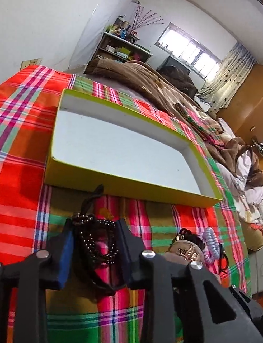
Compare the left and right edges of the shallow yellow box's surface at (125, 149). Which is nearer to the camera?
Left
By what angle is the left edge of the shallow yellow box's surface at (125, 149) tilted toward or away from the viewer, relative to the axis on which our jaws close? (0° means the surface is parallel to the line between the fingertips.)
21 degrees toward
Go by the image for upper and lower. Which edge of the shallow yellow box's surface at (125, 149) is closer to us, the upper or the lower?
Lower
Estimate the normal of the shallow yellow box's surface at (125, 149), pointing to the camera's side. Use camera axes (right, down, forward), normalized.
[0.54, -0.58, -0.61]
